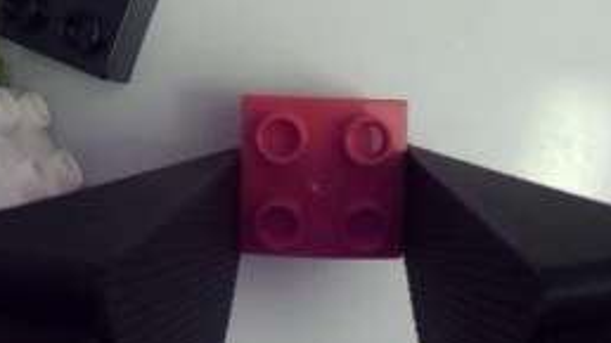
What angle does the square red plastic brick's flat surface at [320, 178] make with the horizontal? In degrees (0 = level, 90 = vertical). 5°
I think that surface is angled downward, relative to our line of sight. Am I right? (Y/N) Y
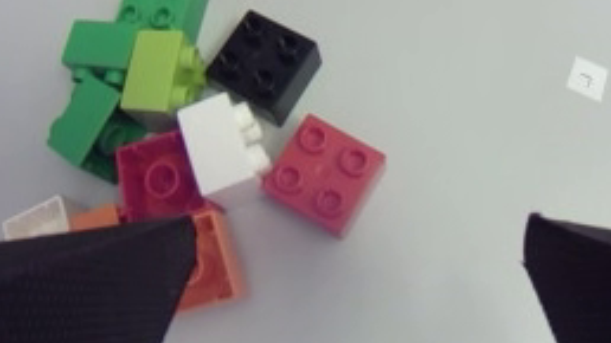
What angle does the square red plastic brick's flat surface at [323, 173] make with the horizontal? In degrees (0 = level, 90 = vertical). 3°
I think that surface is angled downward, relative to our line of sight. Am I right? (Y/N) N
